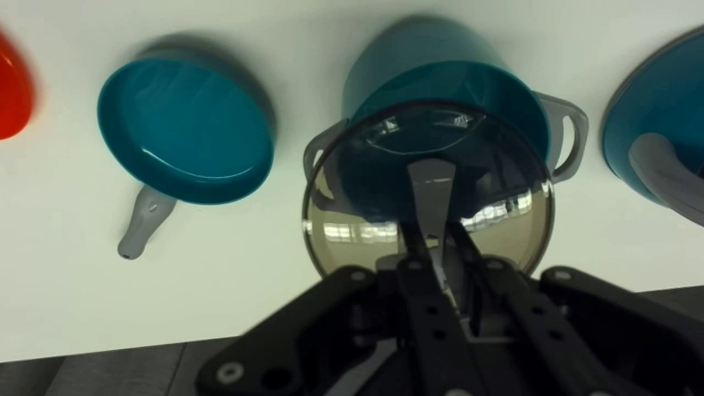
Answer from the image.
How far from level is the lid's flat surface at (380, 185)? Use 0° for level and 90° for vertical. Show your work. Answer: Normal (right, down, forward): x=-0.07, y=0.31, z=-0.95
Up: x=0.02, y=0.64, z=-0.77
Result: 22°
